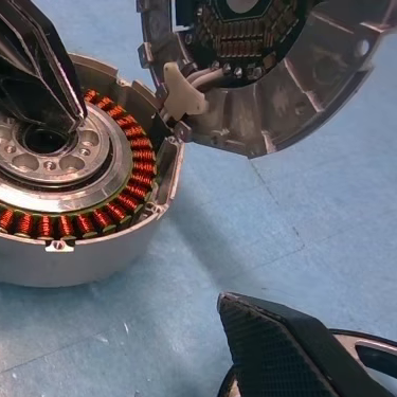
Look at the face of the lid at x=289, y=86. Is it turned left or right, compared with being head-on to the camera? Left
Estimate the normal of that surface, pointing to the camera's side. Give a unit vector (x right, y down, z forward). (-0.82, 0.12, -0.56)
